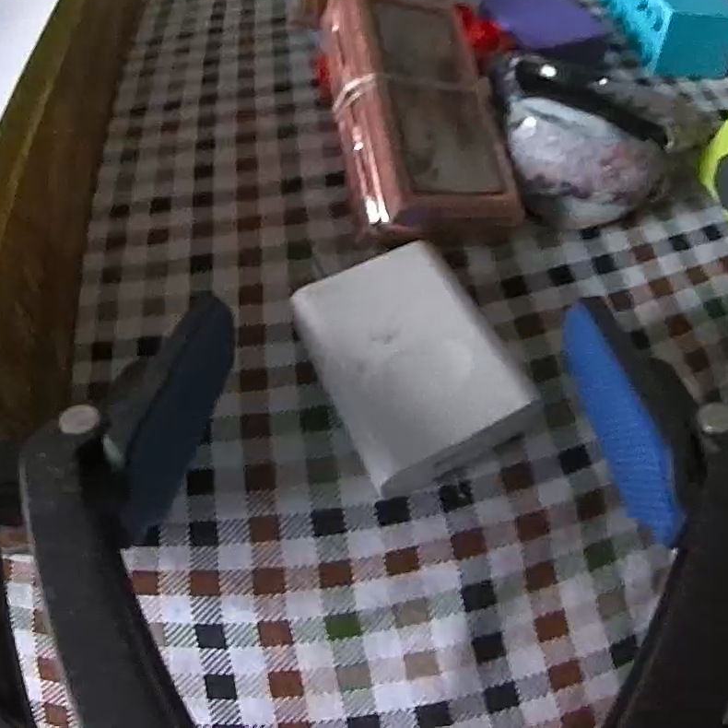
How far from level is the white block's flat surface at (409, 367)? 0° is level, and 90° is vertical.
4°
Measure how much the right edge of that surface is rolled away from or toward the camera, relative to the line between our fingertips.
4° toward
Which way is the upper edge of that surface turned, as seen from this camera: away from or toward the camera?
away
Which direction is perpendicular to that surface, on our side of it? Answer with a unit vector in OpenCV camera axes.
(-0.10, -0.42, -0.90)
